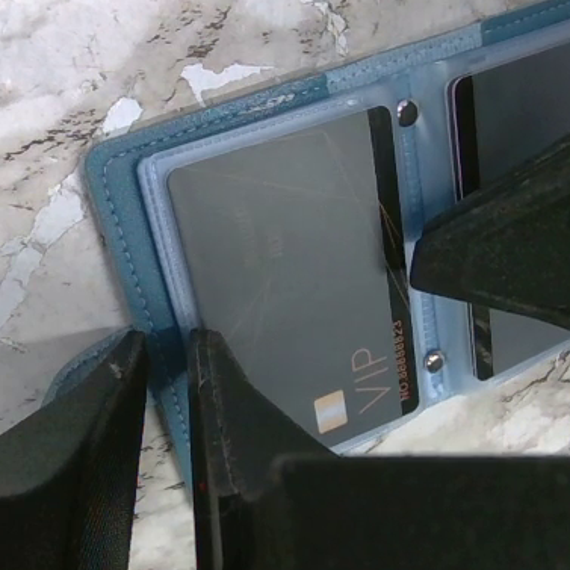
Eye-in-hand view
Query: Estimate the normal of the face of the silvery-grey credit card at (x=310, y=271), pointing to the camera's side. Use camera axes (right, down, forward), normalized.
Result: [0.46, 0.31, -0.83]
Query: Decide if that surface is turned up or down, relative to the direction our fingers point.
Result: up
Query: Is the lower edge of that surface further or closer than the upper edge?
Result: further
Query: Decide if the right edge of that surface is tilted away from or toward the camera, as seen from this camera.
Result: away
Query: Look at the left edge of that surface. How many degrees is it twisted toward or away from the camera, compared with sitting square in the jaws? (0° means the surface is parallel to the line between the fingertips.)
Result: 20° toward
